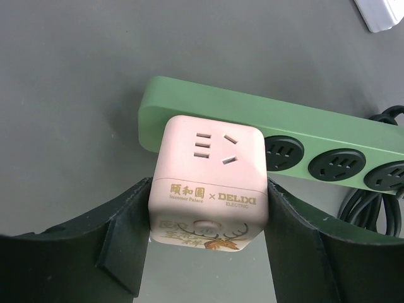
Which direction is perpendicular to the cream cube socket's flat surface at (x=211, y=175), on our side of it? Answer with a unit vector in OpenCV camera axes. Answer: [0.15, -0.52, -0.84]
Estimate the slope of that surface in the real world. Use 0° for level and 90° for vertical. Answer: 35 degrees.
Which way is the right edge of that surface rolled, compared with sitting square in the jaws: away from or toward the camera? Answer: Away from the camera.
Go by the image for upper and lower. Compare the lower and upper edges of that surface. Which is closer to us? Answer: The lower edge.
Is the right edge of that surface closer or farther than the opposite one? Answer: Farther.
